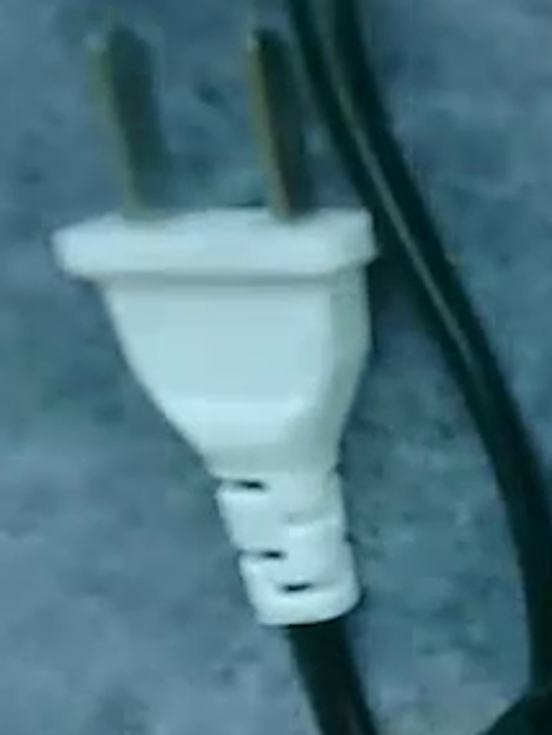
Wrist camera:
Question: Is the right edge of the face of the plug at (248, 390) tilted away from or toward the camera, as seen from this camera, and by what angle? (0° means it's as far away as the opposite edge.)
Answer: toward by 32°

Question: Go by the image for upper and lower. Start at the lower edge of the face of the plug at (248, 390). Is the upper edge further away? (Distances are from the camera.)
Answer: no

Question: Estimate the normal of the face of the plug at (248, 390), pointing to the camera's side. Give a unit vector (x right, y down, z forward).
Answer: (-0.47, 0.37, -0.80)

